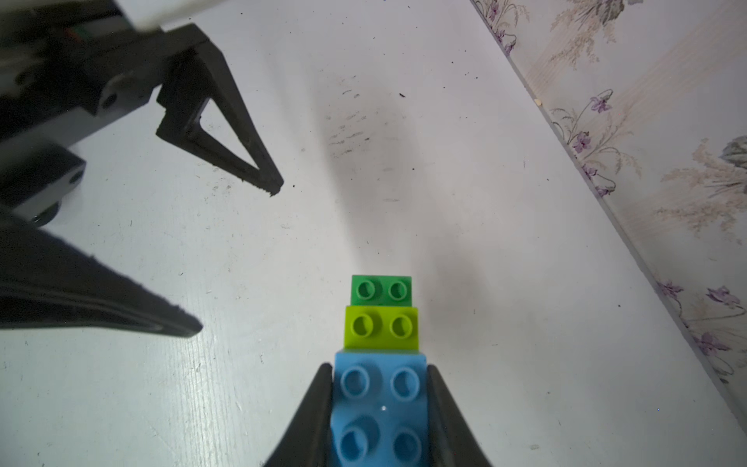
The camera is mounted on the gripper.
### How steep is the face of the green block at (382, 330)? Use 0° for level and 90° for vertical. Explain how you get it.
Normal (right, down, forward): (0.02, -0.26, -0.96)
Up: (0.00, -0.28, -0.96)
Result: 2 deg.

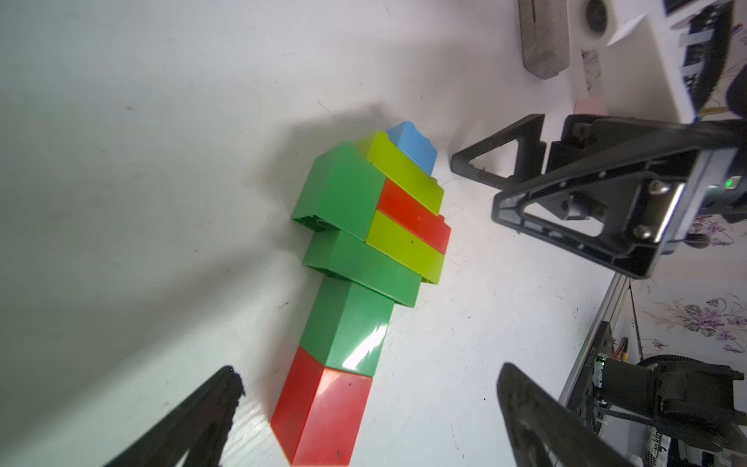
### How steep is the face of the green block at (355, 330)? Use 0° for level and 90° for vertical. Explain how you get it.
Normal (right, down, forward): (0.56, -0.02, -0.83)
Up: (0.60, -0.01, -0.80)
Result: 3 deg.

